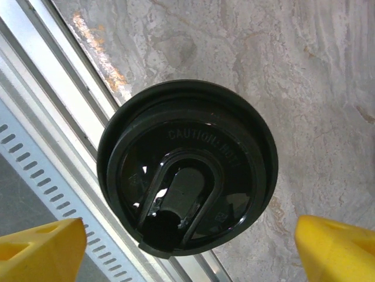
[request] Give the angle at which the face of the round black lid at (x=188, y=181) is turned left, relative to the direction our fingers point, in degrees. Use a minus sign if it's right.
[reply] 2
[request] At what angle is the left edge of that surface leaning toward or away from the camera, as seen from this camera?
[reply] away by 3 deg
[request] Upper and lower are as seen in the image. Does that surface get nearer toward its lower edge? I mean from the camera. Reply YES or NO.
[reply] NO
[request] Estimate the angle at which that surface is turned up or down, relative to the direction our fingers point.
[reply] up by 10 deg
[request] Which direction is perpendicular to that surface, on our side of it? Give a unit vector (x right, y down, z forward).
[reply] [-0.04, 0.27, -0.96]
